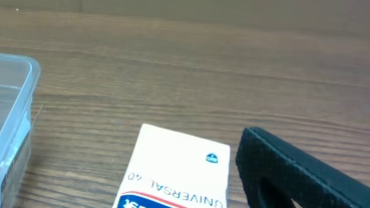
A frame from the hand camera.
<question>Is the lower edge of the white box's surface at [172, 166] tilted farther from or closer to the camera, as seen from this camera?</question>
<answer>Closer to the camera</answer>
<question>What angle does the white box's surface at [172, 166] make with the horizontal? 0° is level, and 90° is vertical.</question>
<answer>2°</answer>
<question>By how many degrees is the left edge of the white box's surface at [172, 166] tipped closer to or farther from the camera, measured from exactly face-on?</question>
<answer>12° closer to the camera</answer>
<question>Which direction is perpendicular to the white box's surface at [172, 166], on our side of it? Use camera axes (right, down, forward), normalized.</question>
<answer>(0.15, -0.80, -0.58)</answer>
